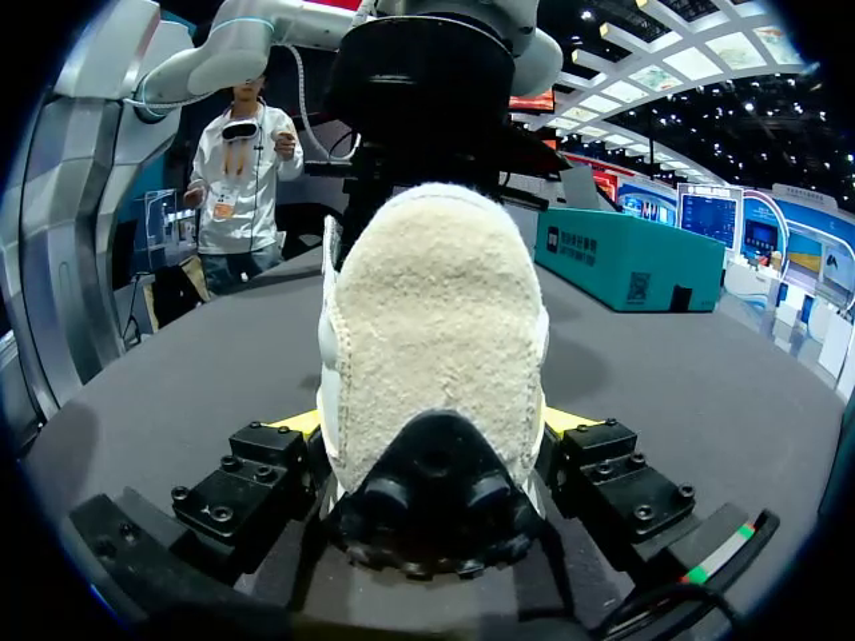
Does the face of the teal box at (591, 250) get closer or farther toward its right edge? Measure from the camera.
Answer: Closer.
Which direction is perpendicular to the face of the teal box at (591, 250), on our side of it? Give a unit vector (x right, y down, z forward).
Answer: x=-1.00, y=-0.02, z=0.00
